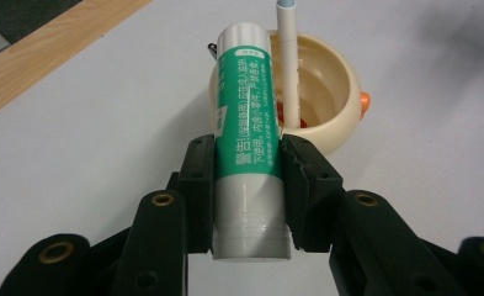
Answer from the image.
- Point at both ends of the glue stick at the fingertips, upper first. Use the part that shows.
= <240, 23> and <251, 259>
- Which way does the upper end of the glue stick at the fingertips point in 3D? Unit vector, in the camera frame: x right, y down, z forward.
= (-0.04, -0.90, 0.43)
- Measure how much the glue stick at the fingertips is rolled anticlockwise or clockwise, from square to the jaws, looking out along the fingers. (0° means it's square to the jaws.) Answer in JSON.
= {"direction": "anticlockwise", "degrees": 1}
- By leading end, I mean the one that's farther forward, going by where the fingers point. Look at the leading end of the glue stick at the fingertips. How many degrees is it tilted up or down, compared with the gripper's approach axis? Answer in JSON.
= {"direction": "up", "degrees": 46}
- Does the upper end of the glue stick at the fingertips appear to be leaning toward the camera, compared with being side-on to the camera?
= No
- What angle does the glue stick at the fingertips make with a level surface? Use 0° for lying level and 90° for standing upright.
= 0 deg
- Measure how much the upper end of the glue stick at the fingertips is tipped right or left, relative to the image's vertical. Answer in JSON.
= {"direction": "left", "degrees": 3}
